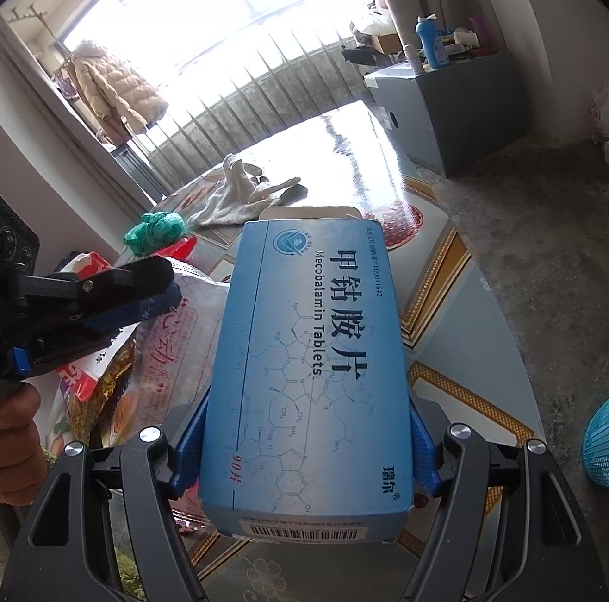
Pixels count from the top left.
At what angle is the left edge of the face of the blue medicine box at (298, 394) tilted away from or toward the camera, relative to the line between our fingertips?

Away from the camera by 3°.

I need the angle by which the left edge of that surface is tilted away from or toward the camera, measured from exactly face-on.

Away from the camera by 4°.

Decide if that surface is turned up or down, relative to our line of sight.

Up.

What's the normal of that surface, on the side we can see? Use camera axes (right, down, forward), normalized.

[-0.05, -0.55, -0.83]

